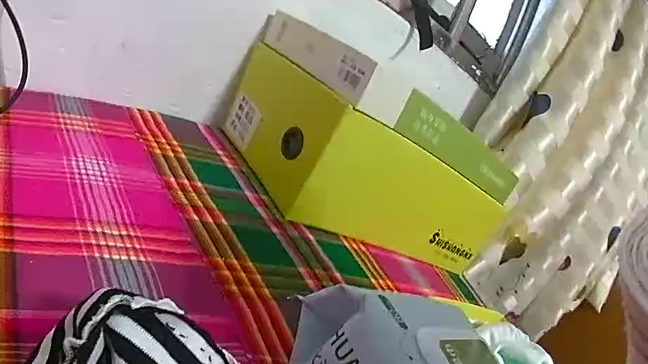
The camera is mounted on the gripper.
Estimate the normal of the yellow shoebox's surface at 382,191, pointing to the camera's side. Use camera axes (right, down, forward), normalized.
x=0.43, y=0.57, z=-0.70
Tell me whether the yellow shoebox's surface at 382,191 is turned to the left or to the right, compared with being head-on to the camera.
to the right
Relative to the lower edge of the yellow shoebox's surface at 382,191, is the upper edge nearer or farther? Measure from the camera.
nearer
